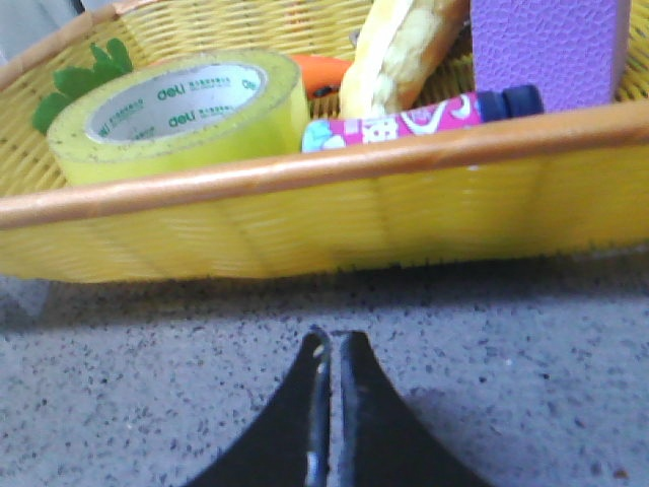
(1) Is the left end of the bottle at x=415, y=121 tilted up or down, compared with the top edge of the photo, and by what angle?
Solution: 11 degrees down
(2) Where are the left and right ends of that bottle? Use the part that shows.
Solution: x=301, y=142 and x=543, y=97
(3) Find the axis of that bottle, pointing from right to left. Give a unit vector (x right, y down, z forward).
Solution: (-0.97, 0.13, 0.22)
